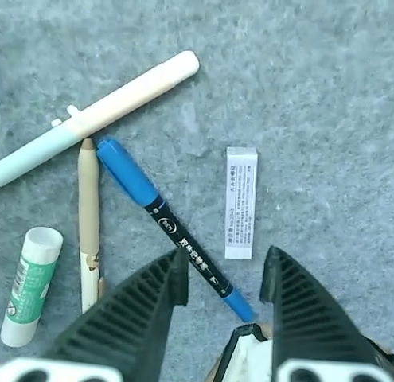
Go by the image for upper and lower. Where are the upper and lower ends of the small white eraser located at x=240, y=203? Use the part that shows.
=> x=242, y=148 and x=237, y=259
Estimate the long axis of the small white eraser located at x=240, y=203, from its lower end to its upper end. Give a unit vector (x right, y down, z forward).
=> x=0.00, y=-0.93, z=-0.37
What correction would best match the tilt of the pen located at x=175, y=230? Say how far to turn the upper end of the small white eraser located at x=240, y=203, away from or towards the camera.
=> turn it 4 degrees away from the camera
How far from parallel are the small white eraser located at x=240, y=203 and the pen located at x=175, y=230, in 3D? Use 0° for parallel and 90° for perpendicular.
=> 37 degrees
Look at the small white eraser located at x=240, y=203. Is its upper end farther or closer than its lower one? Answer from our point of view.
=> closer
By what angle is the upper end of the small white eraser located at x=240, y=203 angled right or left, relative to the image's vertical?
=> 3 degrees right
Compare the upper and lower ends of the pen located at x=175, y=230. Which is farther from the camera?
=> lower
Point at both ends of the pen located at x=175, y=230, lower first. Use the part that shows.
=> x=251, y=320 and x=100, y=141
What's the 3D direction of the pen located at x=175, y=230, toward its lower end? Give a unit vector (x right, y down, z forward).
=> x=0.60, y=0.76, z=0.25
